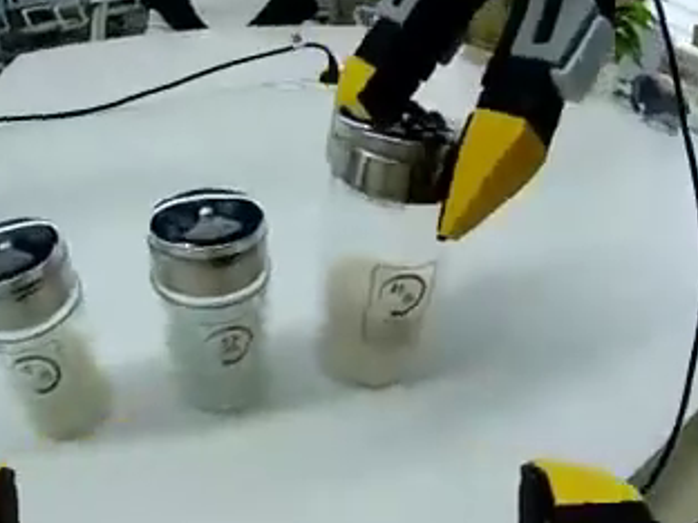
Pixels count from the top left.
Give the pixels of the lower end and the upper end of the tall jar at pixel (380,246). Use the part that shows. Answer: (365,386) and (388,105)
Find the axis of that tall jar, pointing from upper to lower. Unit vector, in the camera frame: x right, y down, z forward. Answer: [-0.04, 0.82, 0.57]
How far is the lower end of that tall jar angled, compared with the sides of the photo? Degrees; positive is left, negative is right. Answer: 5
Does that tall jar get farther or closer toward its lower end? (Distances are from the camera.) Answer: farther
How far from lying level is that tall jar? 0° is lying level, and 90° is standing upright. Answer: 85°
